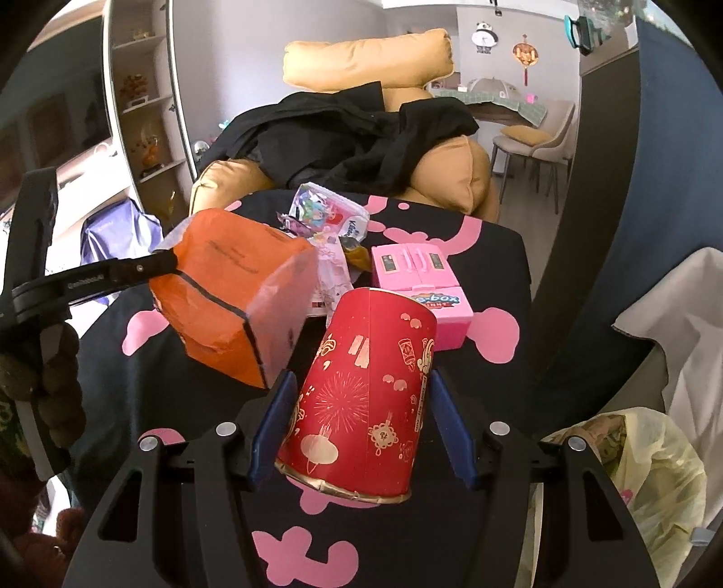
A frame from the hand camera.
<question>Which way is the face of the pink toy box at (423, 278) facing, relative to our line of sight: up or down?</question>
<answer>up</answer>
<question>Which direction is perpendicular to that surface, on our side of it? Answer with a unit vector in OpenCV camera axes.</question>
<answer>x=-0.01, y=-0.72, z=-0.69</answer>
